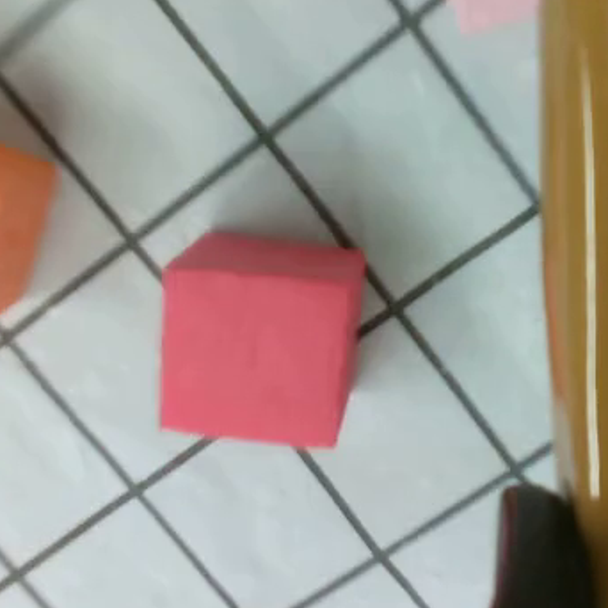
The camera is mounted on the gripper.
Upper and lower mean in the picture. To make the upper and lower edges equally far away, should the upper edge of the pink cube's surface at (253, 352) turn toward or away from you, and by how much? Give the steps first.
Normal (right, down, forward): (-0.14, 0.30, -0.94)
Result: turn it 20° away from me
